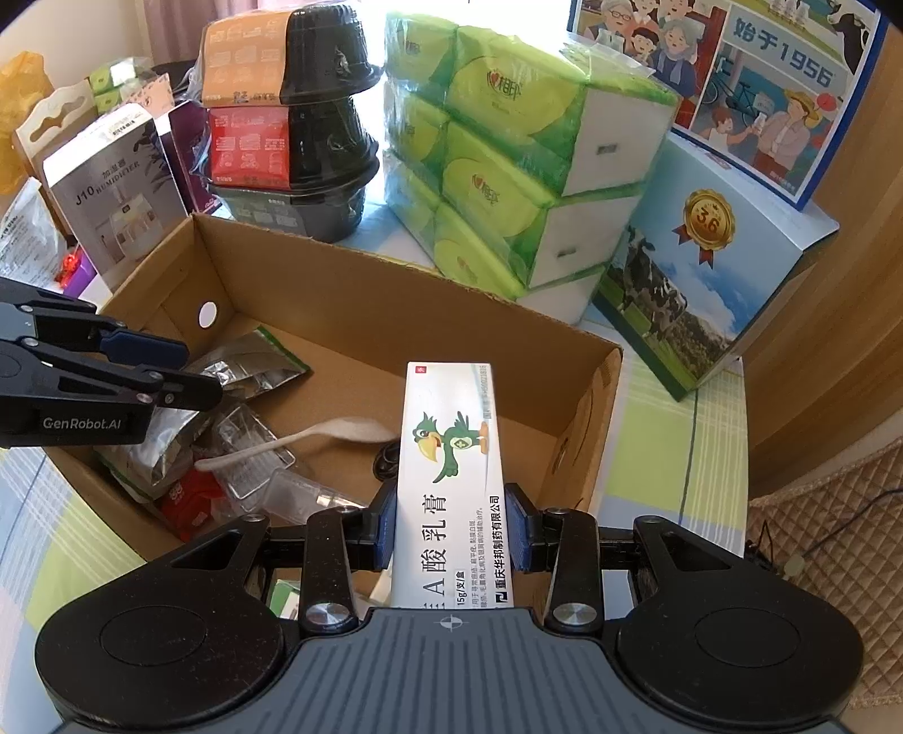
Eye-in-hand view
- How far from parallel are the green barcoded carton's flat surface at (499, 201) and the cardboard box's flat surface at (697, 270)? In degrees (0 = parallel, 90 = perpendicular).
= 2°
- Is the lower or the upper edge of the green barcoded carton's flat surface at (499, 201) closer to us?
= upper
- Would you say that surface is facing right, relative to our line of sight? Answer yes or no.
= no
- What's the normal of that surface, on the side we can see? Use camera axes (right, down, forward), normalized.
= x=-0.87, y=0.36, z=-0.34
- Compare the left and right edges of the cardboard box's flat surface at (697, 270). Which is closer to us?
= right
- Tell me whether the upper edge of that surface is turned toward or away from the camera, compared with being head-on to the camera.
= toward
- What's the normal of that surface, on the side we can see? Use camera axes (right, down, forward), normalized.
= x=-0.86, y=0.39, z=-0.33
